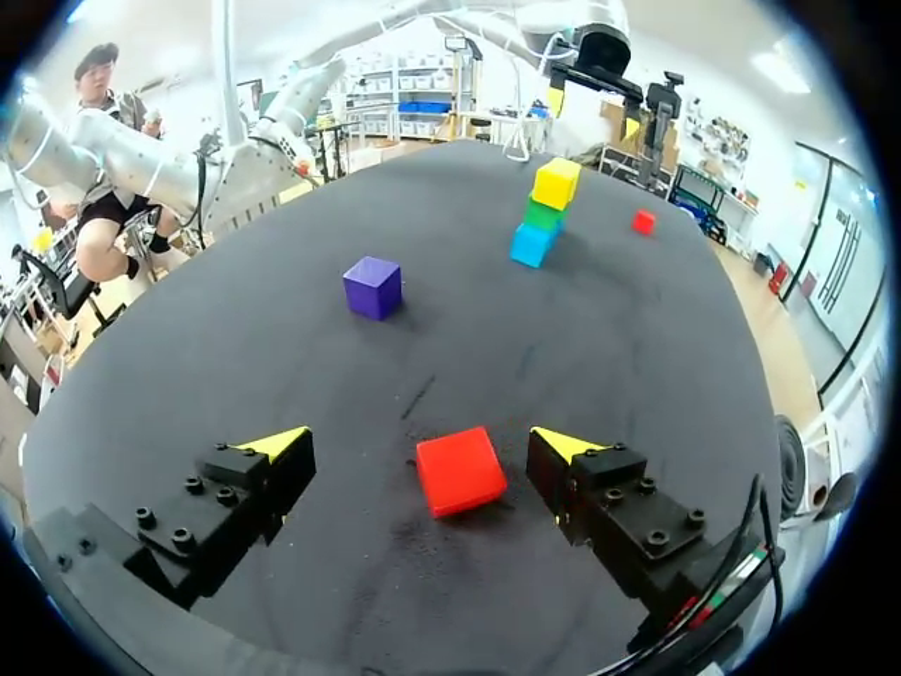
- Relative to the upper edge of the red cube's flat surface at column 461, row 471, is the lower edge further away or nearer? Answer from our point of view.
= nearer
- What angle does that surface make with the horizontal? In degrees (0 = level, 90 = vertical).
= 2 degrees
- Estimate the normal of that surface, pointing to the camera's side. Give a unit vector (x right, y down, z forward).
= x=0.07, y=-0.64, z=-0.76
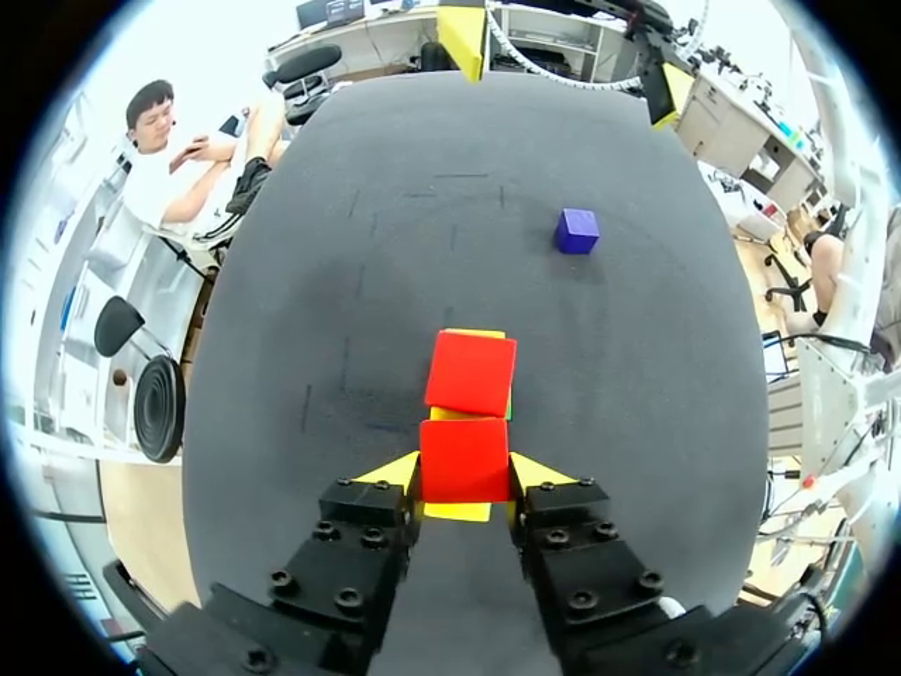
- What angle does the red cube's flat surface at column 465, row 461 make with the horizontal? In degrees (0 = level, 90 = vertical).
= 1 degree
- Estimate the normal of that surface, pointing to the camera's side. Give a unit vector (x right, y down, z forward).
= x=-0.10, y=-0.31, z=-0.94
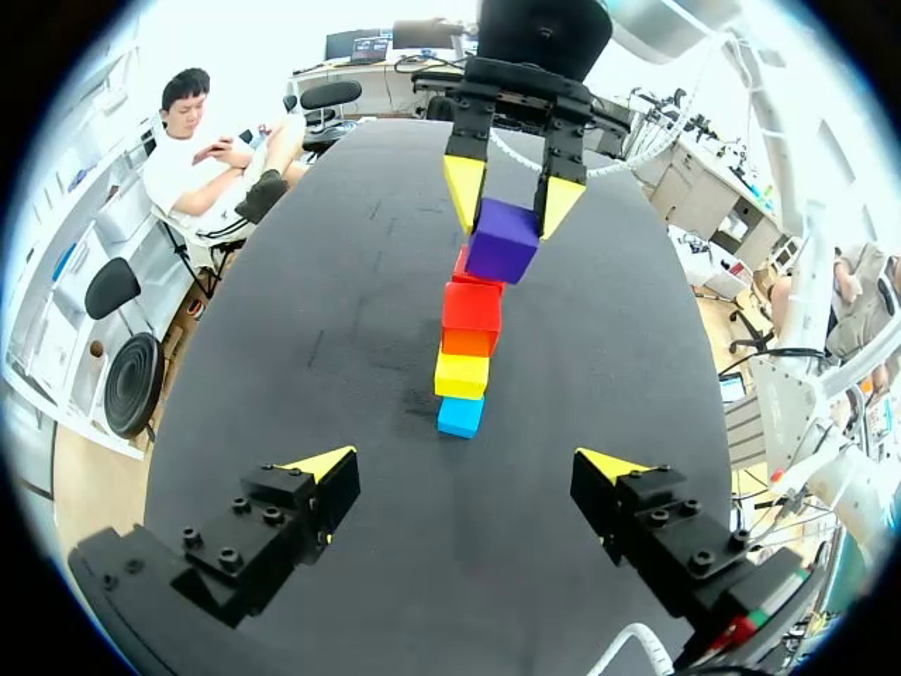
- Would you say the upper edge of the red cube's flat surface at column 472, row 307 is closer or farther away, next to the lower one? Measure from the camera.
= farther away
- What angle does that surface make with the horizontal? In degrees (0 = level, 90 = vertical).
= 1 degree
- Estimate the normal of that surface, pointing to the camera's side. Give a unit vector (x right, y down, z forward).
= x=0.06, y=-0.48, z=-0.88
